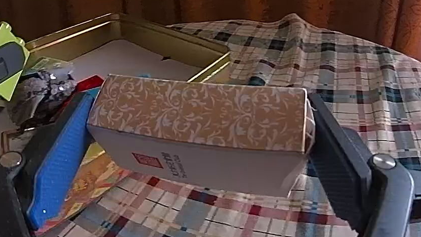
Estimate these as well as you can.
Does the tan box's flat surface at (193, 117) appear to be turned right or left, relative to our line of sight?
Left.

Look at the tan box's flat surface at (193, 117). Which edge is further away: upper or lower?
Upper.

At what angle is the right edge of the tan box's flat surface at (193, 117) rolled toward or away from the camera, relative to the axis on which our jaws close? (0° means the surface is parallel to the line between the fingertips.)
11° toward.

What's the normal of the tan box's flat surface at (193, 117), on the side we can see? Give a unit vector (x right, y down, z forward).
x=-0.14, y=-0.44, z=-0.89

